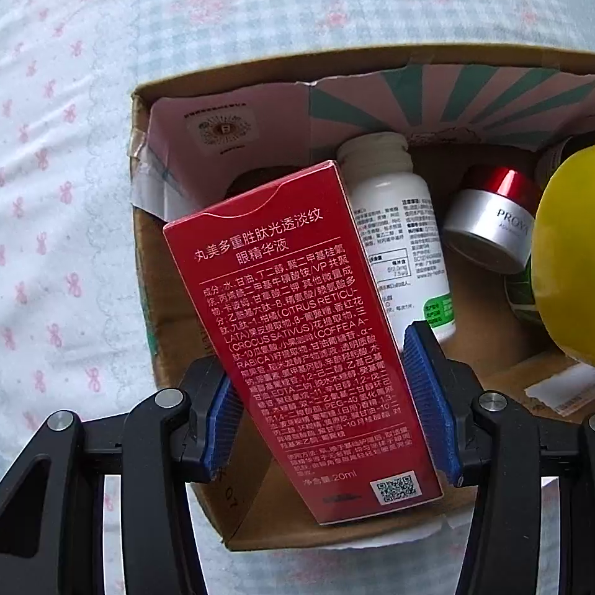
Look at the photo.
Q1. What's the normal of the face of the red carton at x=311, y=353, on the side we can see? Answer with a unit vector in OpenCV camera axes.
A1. x=-0.08, y=0.30, z=-0.95

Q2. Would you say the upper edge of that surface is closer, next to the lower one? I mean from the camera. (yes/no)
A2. Yes

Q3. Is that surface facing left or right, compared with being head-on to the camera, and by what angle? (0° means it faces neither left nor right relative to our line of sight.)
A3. 3° left

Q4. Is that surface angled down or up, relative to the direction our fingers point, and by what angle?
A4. 8° up

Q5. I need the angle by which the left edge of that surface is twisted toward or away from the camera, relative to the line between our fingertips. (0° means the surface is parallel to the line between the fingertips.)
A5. 0°

